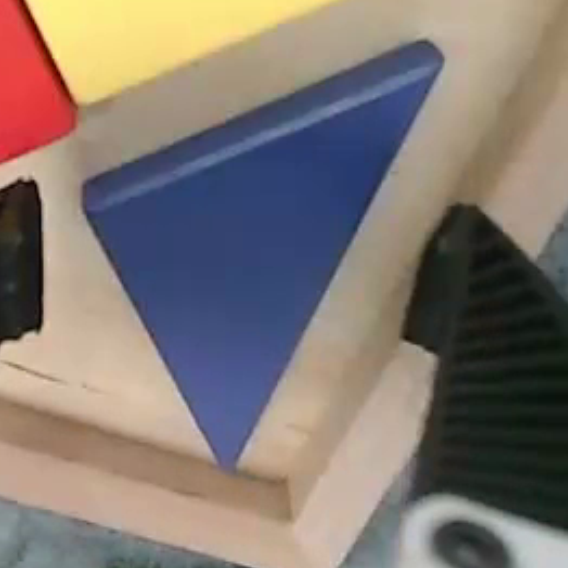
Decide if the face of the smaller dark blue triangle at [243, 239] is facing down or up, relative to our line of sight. down
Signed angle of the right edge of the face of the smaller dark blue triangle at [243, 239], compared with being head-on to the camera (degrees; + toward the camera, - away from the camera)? -11
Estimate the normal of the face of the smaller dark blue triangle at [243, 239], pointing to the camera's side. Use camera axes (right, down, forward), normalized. [0.20, 0.59, -0.78]
